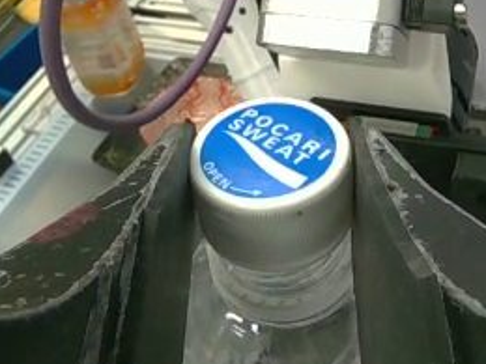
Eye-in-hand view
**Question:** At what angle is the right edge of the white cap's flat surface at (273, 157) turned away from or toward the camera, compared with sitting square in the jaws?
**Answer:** 4° toward the camera

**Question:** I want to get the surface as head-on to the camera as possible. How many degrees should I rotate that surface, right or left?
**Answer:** turn it 6° right

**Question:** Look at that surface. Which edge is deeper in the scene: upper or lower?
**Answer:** the upper edge

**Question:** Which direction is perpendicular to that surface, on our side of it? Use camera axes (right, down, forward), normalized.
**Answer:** (-0.11, -0.61, -0.78)

